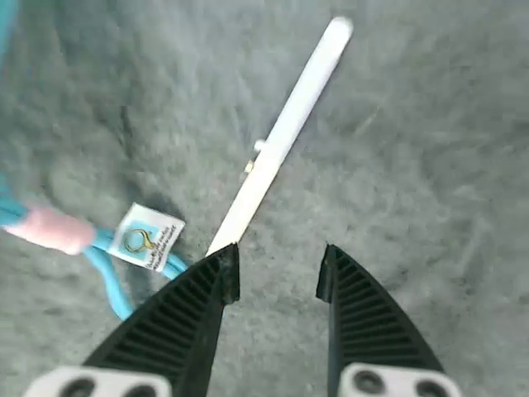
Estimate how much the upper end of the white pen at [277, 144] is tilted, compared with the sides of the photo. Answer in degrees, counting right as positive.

29

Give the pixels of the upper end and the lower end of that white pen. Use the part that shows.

[347, 17] and [214, 258]

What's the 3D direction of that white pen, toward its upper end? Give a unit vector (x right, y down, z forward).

[0.48, -0.85, -0.22]

